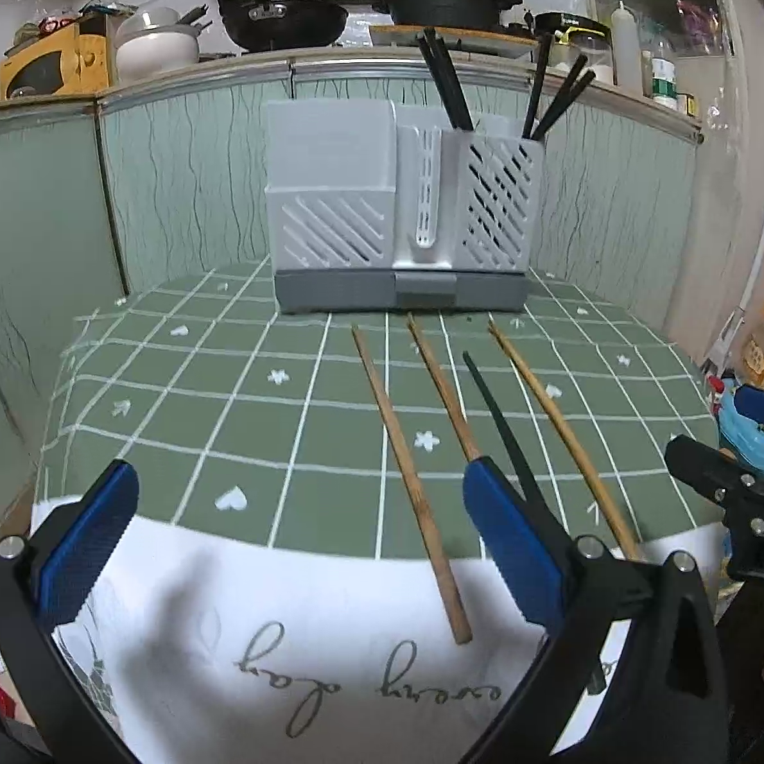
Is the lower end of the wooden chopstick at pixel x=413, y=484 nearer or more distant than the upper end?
Nearer.
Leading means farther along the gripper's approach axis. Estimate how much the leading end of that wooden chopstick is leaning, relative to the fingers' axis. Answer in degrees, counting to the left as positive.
4
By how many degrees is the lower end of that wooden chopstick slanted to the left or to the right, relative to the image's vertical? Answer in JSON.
{"direction": "right", "degrees": 19}
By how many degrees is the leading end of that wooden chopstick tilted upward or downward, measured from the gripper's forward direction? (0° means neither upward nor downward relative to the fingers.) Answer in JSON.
{"direction": "up", "degrees": 18}
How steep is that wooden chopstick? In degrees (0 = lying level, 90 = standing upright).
0°.
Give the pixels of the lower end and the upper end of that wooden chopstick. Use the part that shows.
x=464, y=643 and x=352, y=325
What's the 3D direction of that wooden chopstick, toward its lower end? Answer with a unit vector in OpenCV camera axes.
x=0.25, y=0.60, z=-0.76
